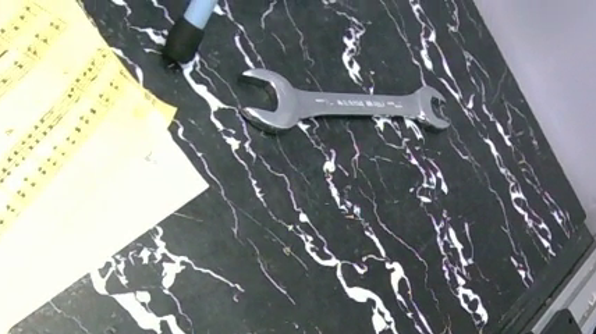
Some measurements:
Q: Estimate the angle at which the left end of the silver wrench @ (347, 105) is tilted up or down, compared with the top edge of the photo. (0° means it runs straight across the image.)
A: 1° up
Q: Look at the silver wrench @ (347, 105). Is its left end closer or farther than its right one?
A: closer
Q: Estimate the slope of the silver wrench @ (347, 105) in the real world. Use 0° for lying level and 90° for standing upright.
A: 1°
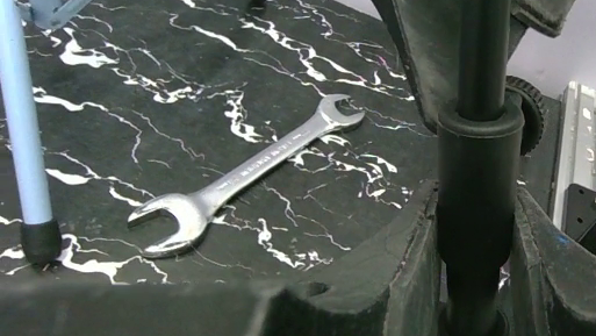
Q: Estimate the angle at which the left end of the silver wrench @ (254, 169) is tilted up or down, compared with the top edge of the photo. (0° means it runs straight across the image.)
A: 35° down
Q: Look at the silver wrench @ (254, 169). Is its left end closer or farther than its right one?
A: closer
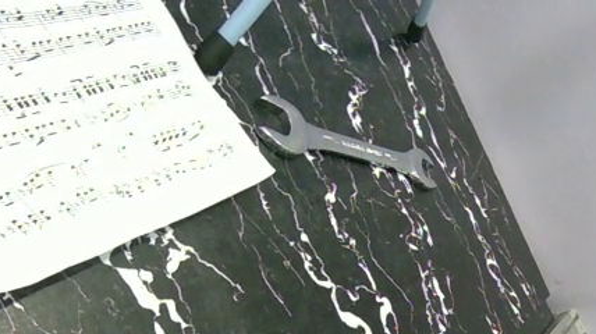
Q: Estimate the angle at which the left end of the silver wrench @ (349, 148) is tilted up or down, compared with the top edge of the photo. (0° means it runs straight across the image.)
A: 14° up
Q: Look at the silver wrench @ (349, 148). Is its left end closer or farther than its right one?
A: closer
